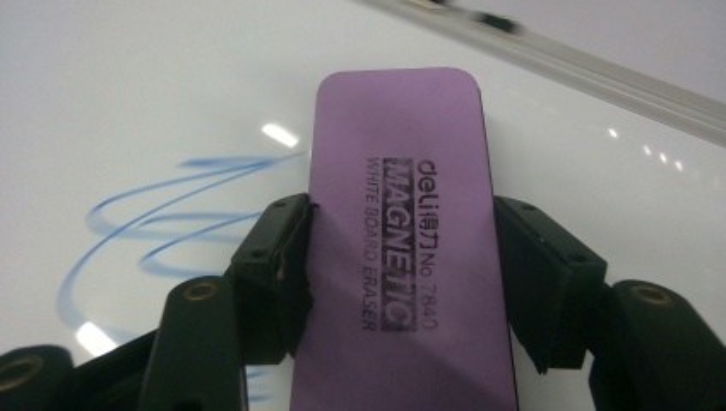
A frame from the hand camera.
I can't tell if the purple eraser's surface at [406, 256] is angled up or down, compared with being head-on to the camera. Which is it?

up

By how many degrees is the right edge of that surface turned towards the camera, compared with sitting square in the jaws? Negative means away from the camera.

5

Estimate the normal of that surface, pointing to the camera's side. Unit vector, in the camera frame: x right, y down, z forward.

x=-0.07, y=-0.35, z=-0.94

